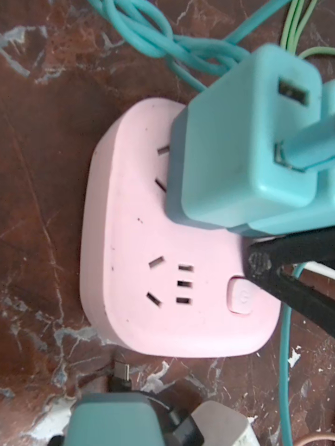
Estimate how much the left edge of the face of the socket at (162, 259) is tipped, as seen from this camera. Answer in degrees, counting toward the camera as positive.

33

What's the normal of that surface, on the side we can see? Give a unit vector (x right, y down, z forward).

x=0.56, y=-0.15, z=-0.82

